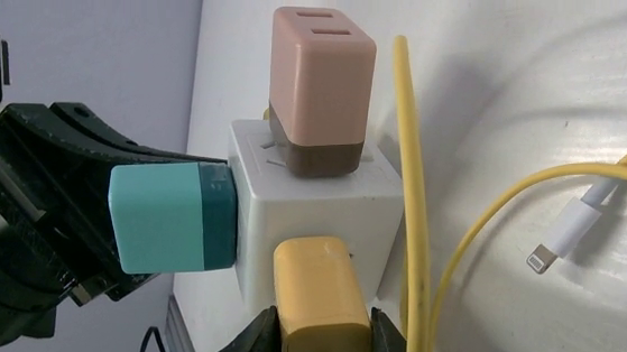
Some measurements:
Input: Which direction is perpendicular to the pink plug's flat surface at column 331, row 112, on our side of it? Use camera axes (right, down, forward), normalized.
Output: (0.18, 0.50, -0.85)
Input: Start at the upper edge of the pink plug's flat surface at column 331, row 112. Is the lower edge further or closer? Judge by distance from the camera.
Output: further
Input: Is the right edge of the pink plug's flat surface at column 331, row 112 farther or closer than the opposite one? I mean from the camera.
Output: farther
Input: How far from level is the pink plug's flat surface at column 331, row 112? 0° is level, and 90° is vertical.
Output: 84°
